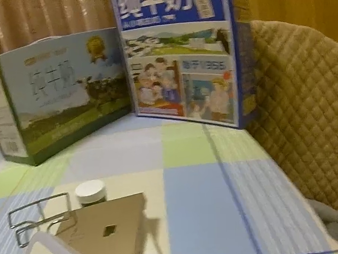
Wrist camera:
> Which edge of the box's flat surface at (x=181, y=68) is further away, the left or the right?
the left edge
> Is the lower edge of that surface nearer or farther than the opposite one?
farther
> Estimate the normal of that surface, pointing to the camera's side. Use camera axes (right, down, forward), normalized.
[-0.53, 0.32, -0.79]
